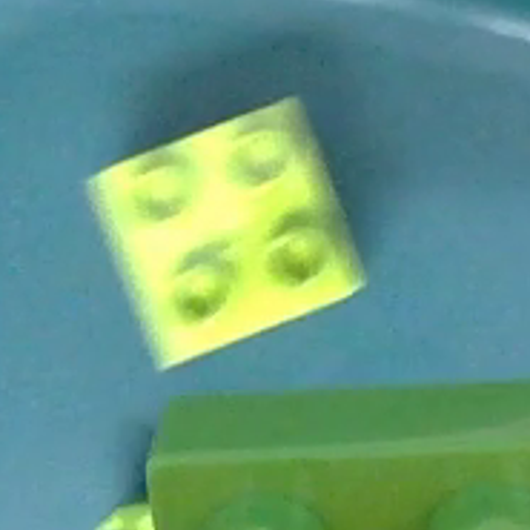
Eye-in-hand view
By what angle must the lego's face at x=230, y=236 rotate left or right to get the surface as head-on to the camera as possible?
Turn it 4 degrees right.
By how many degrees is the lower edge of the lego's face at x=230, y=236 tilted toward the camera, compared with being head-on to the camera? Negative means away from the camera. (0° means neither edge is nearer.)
-5
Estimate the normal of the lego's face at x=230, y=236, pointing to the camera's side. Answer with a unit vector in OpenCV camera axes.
(-0.04, 0.11, -0.99)
